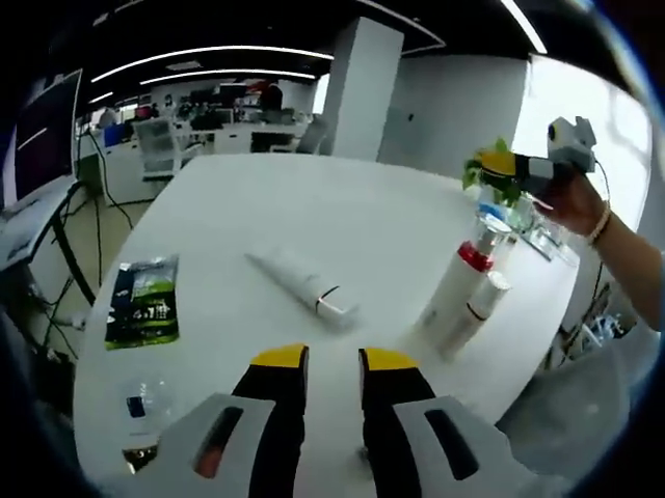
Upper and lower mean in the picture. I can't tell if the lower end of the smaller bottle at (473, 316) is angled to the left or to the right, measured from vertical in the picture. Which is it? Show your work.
Ends: lower (441, 355); upper (501, 274)
Result: left
